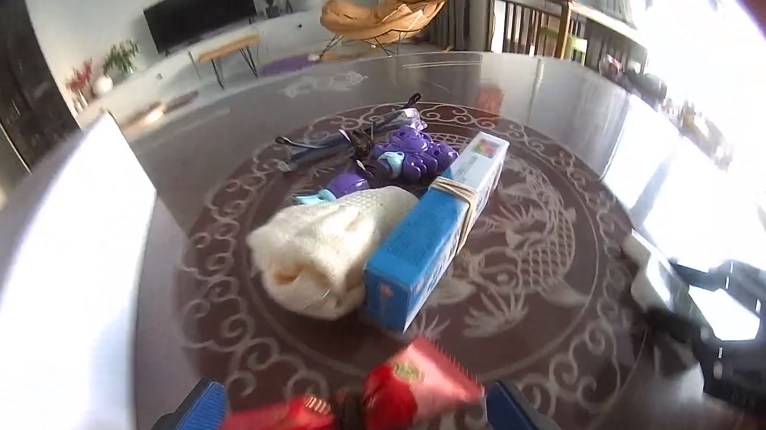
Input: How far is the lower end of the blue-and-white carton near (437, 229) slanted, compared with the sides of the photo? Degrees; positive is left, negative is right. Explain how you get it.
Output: Ends: lower (370, 321); upper (500, 136)
Result: 35
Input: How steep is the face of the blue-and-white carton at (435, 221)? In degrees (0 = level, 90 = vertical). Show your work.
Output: Normal (right, down, forward): [0.00, -0.72, -0.69]
Up: [-0.03, -0.71, -0.70]
Result: 2°
